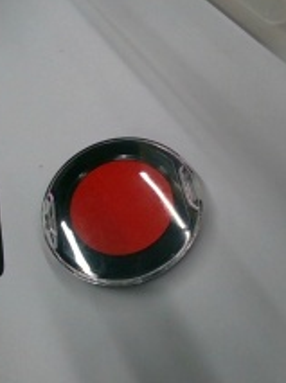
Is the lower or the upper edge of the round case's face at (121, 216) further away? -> the upper edge
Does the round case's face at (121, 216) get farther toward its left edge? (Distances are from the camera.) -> yes
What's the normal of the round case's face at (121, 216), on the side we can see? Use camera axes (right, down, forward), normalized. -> x=-0.09, y=-0.42, z=-0.90
